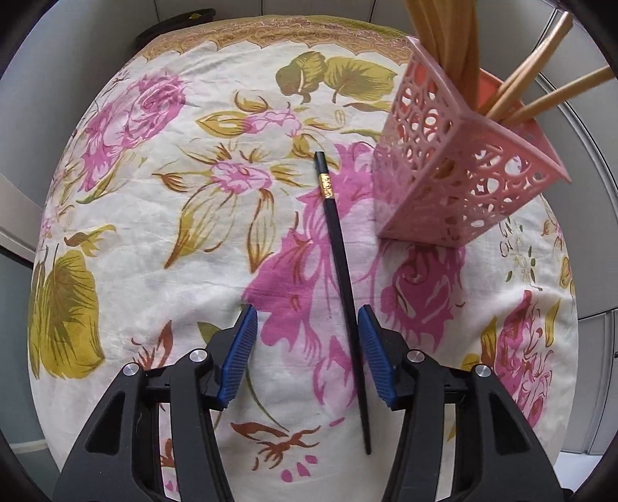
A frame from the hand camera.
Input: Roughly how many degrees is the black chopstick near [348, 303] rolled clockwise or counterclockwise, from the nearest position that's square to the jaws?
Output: Counterclockwise by 10°.
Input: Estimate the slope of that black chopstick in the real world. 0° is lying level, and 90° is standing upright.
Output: 0°.
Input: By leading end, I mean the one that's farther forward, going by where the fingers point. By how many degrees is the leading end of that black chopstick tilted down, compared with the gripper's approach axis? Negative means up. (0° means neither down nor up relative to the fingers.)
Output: -57
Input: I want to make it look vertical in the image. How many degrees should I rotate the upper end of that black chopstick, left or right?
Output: Turn it right by 9°.
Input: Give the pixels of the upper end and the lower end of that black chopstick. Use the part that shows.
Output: [318, 151] and [368, 454]
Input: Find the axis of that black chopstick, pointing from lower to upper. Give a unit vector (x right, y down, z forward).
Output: [-0.14, -0.94, 0.31]
